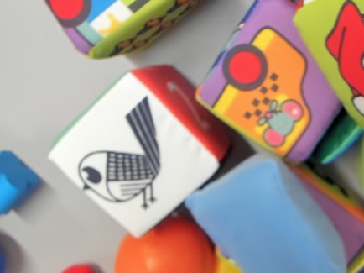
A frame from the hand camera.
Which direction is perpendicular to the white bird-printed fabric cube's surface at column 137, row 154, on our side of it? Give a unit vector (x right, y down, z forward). (-0.19, 0.17, -0.97)
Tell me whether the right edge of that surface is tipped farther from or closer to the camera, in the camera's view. Closer to the camera.
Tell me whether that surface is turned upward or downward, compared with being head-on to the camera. Downward.
